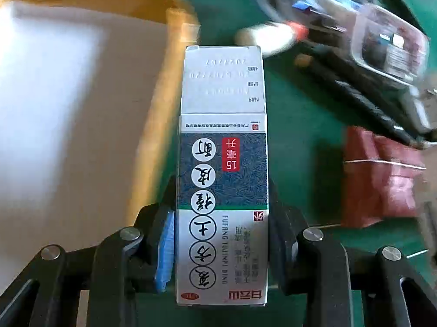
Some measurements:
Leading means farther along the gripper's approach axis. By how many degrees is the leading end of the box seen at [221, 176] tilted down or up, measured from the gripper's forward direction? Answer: Up by 59 deg
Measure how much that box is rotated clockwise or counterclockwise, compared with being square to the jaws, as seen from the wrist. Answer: Clockwise by 2 deg
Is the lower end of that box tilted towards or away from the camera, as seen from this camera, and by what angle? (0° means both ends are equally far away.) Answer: Towards by 5 deg
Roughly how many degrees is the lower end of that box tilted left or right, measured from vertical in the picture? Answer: Left by 2 deg
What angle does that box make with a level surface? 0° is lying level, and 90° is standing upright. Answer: 7 deg
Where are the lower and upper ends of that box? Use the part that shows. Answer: [217, 305] and [224, 45]
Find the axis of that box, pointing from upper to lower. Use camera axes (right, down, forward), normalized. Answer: (-0.03, 0.99, -0.11)
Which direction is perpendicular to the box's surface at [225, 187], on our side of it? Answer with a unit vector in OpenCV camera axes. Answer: (-0.06, -0.12, -0.99)
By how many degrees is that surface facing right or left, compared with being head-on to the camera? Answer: Left by 2 deg
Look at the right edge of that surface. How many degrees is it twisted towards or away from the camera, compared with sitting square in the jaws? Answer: Towards by 4 deg
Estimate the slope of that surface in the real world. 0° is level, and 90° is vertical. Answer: 11 deg
